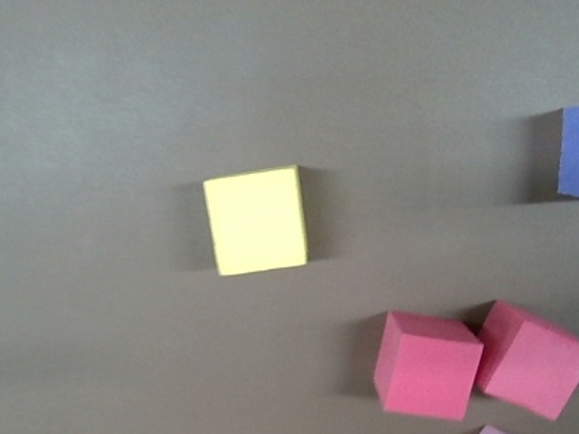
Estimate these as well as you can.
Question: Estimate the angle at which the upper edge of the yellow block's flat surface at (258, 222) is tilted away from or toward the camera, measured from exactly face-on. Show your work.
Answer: Normal (right, down, forward): x=-0.01, y=0.12, z=-0.99
Result: Toward the camera by 7 degrees.

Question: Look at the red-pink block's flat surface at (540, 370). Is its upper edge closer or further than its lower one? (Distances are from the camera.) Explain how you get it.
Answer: Normal (right, down, forward): x=-0.02, y=0.09, z=-1.00
Result: Closer.

